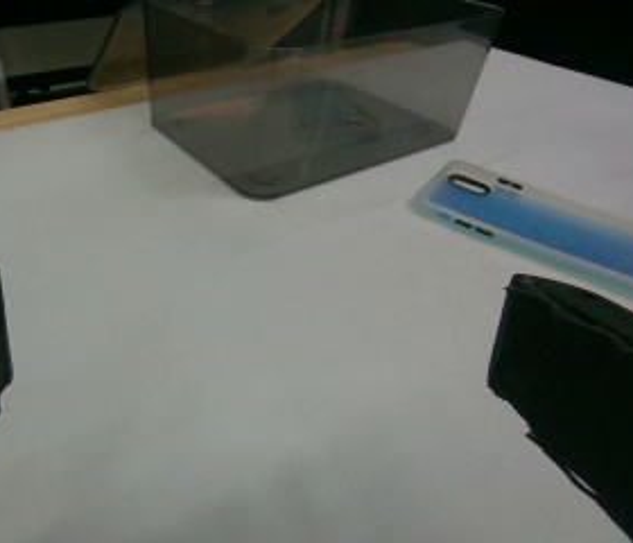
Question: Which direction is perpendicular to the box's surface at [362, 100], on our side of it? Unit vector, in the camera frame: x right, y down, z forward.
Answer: x=0.64, y=0.57, z=-0.51

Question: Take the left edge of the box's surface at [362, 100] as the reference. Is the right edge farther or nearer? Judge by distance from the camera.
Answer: Farther

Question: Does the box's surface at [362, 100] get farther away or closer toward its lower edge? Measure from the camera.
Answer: Farther away

